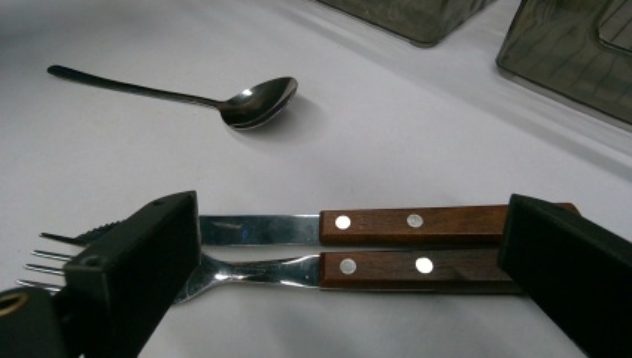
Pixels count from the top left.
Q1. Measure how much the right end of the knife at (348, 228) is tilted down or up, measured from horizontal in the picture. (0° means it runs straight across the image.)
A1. Up by 1 degree

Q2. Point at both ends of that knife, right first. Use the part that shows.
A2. (509, 225) and (200, 231)

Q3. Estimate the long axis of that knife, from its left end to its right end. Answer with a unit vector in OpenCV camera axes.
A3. (0.99, -0.04, -0.16)

